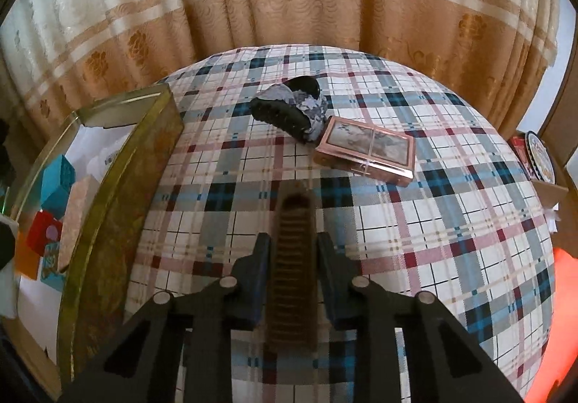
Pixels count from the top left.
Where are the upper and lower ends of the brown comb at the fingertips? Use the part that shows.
[296, 180] and [290, 352]
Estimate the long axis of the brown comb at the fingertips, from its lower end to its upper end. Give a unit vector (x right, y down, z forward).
(0.05, -0.83, 0.56)
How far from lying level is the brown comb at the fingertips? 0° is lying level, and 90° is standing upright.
3 degrees.
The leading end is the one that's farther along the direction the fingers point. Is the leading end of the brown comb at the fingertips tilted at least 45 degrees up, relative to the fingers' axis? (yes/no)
No.
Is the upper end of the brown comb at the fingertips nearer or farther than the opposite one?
Farther.
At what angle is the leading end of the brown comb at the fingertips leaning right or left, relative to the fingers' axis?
Right by 3 degrees.
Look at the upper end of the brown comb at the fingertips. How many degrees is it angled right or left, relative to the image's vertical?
Right by 2 degrees.
